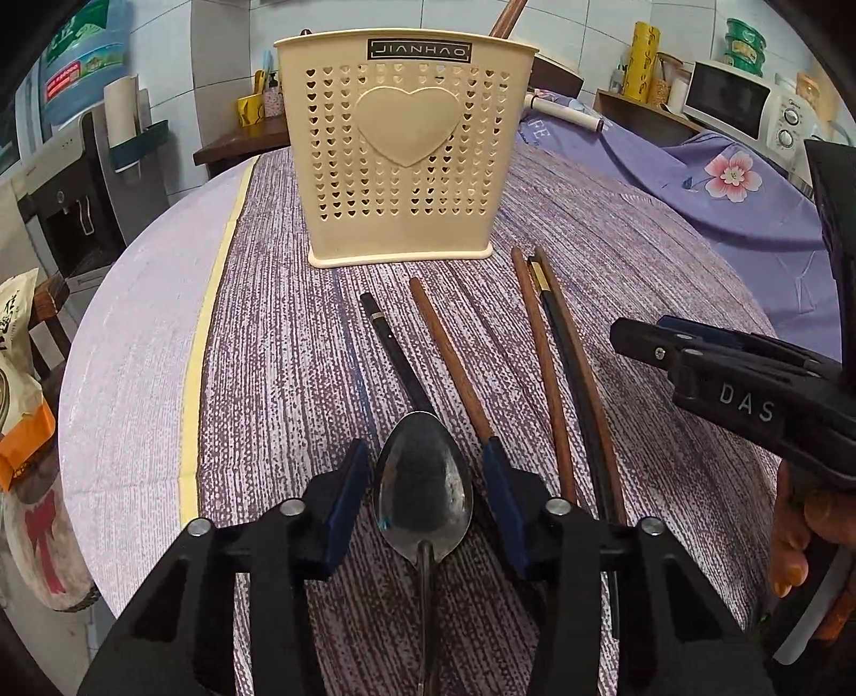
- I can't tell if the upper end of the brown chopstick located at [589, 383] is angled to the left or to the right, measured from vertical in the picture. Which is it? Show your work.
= Ends: upper [536, 246]; lower [623, 525]
Result: left
